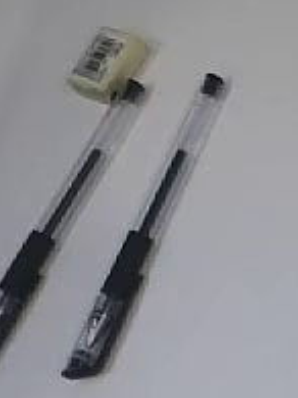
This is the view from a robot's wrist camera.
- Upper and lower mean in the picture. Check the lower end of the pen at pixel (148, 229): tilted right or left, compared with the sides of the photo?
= Left
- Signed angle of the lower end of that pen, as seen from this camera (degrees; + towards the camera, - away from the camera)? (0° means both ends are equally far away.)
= 22
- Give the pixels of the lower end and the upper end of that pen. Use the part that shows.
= (77, 382) and (219, 76)
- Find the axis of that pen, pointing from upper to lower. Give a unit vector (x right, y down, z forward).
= (-0.40, 0.83, -0.38)
